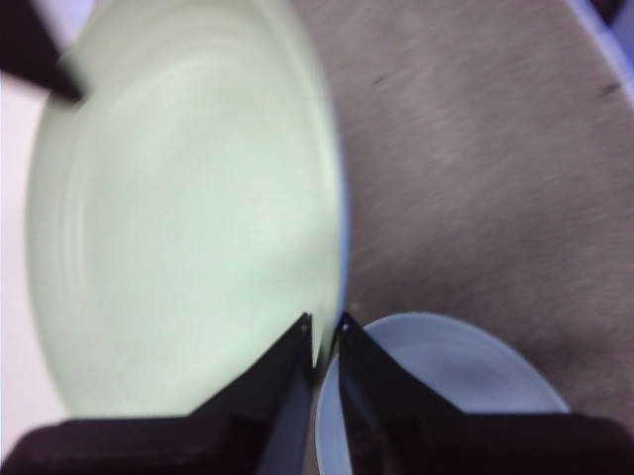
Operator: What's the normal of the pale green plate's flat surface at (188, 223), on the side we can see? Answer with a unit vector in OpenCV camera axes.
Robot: (-0.44, 0.01, -0.90)
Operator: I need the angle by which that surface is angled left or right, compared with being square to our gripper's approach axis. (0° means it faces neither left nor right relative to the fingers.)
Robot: left by 26 deg
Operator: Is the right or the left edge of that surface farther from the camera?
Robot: left
